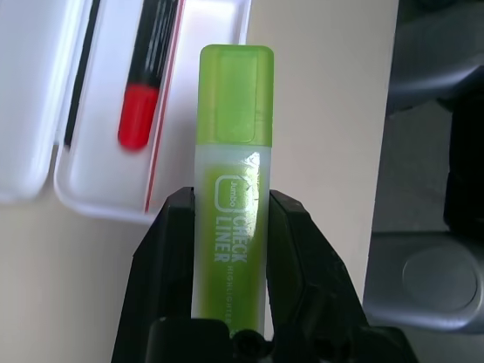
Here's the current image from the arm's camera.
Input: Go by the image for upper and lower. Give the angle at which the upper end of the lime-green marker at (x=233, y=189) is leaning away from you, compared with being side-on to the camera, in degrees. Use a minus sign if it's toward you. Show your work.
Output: Ends: upper (x=239, y=46); lower (x=226, y=332)
Axis, lower to upper (right, down, forward): x=0.04, y=-1.00, z=0.06
Result: 2
